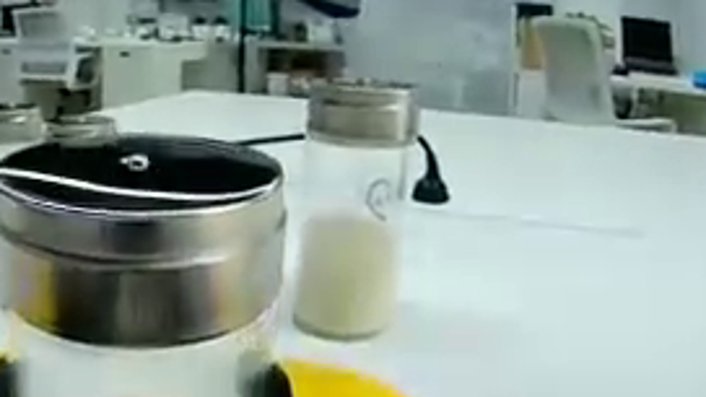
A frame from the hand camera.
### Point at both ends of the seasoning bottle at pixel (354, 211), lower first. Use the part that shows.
(342, 339) and (357, 82)

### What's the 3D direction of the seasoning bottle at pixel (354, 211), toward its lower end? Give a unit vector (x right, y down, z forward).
x=-0.04, y=0.96, z=0.29

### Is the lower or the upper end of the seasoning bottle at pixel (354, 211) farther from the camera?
lower

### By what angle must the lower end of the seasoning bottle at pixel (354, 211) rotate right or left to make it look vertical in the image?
turn it 3 degrees right

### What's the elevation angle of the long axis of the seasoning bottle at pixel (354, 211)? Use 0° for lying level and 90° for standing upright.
87 degrees

